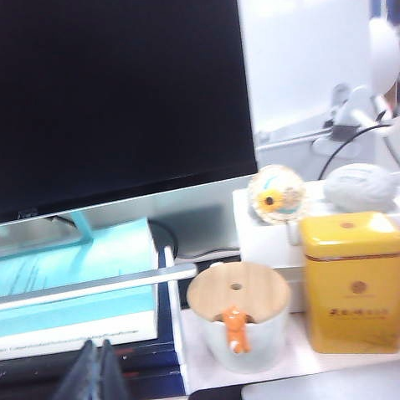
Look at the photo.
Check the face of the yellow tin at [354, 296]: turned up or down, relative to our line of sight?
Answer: Down
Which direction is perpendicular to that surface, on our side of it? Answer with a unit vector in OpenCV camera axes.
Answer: x=-0.10, y=0.38, z=-0.92
